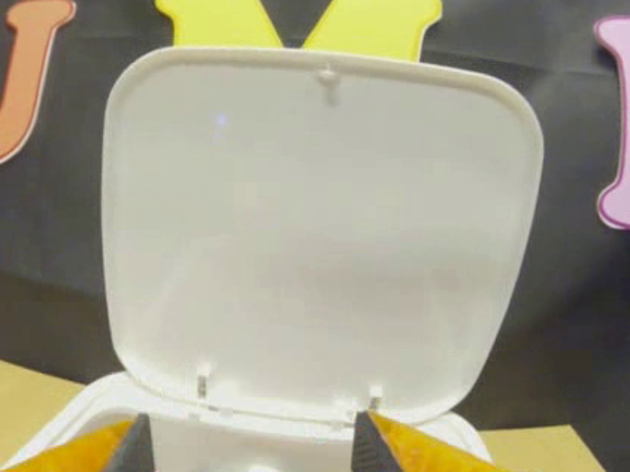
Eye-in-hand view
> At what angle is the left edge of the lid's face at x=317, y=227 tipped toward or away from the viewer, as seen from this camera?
Away by 4 degrees
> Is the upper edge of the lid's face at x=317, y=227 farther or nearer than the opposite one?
Nearer
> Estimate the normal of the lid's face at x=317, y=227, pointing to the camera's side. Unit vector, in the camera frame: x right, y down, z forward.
[-0.07, 0.31, -0.95]
